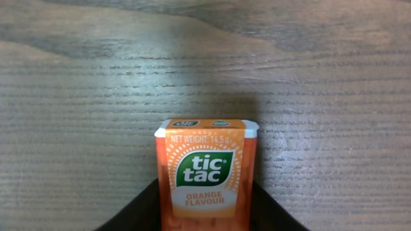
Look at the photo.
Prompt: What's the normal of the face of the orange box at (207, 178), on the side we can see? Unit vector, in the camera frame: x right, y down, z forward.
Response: x=0.00, y=0.18, z=-0.98

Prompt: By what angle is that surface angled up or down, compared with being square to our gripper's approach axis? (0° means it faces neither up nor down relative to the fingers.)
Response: Up by 16 degrees.

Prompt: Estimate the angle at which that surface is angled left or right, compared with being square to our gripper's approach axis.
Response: Right by 3 degrees.

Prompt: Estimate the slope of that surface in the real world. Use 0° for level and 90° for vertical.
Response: 2 degrees.

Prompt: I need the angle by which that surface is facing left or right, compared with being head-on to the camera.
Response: Right by 1 degree.

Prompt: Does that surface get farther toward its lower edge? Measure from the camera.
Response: Yes.

